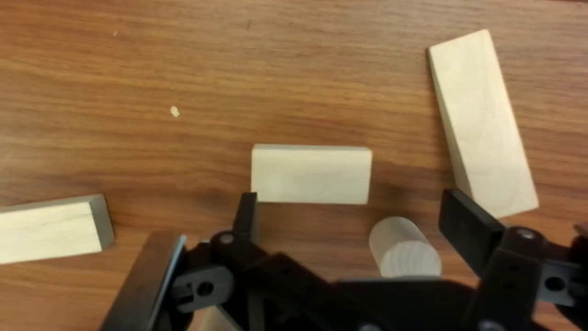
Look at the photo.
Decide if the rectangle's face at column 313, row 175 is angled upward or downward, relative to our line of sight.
downward
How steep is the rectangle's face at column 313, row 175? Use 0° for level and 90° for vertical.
1°
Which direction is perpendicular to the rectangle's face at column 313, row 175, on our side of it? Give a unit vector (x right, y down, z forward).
x=-0.03, y=0.25, z=-0.97
